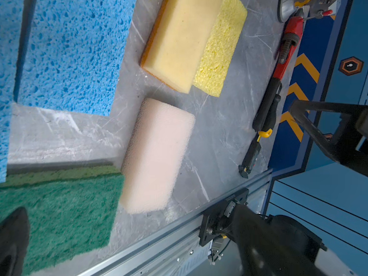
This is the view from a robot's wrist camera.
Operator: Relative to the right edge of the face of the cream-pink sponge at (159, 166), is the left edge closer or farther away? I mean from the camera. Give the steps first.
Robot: Normal (right, down, forward): [0.77, 0.30, -0.56]
Result: closer
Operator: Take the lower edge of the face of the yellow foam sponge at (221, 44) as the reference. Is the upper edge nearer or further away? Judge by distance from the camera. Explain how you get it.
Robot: Normal (right, down, forward): [0.78, 0.34, -0.53]
Result: nearer
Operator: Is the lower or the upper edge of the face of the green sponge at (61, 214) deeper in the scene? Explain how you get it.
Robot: Normal (right, down, forward): [0.80, 0.31, -0.51]
Result: lower
